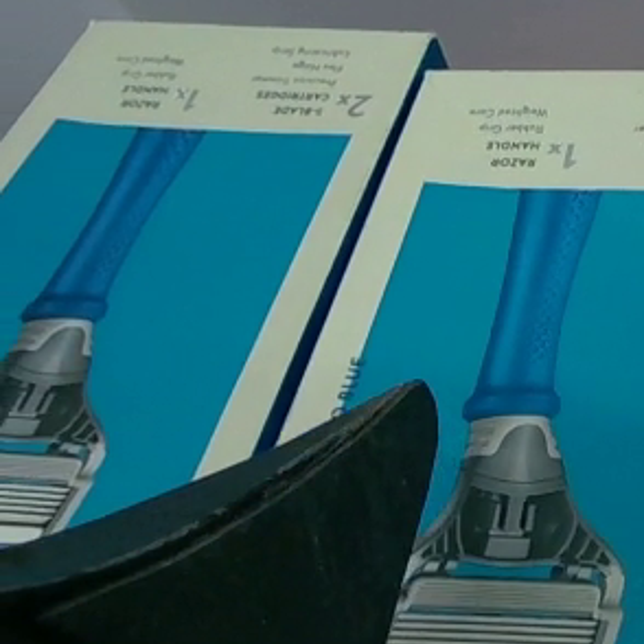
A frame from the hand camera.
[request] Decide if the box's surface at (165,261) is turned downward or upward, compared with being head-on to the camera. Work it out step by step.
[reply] Normal (right, down, forward): [-0.39, -0.53, -0.75]
Result: Up.
